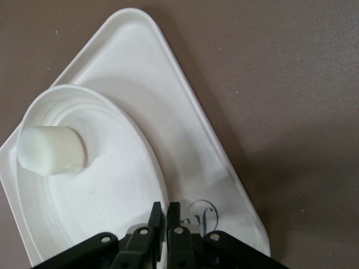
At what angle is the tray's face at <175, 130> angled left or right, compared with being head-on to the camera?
Left by 30 degrees.

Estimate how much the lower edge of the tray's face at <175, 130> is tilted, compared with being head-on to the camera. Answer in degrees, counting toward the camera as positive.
-6

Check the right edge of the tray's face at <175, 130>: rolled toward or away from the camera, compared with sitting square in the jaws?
Toward.

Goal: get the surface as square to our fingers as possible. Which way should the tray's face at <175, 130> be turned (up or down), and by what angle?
0 degrees.

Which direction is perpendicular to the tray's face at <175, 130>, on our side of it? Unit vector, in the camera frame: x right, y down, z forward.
(-0.48, 0.11, -0.87)

